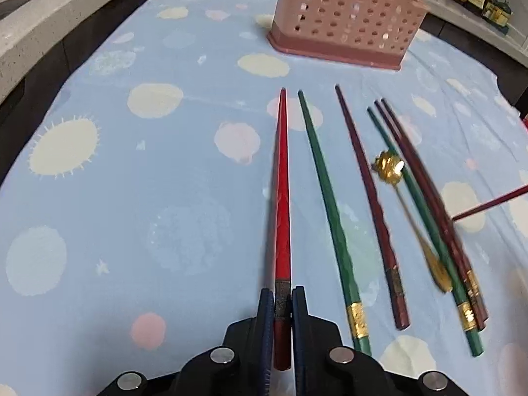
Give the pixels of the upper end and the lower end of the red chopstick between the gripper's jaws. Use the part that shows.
[282, 88] and [283, 370]
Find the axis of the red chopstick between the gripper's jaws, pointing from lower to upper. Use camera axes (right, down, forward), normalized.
x=0.04, y=-0.67, z=0.74
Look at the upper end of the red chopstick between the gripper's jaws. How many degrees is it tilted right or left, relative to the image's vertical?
0°
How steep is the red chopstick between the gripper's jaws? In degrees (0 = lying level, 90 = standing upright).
11°
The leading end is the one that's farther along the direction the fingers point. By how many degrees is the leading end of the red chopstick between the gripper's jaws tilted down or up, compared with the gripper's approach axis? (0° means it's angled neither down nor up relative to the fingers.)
31° up
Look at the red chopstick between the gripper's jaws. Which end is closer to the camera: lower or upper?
lower
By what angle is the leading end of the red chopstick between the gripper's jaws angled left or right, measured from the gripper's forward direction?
0°
